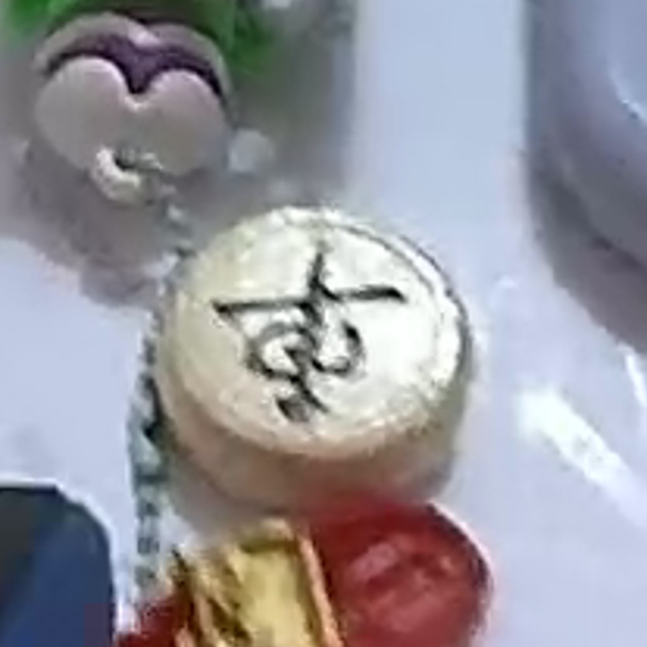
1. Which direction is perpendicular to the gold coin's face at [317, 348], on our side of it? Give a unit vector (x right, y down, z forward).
[0.04, -0.50, -0.87]
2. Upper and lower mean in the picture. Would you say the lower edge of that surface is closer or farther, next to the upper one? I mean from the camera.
Closer
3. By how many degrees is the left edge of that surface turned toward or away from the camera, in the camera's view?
Toward by 3°
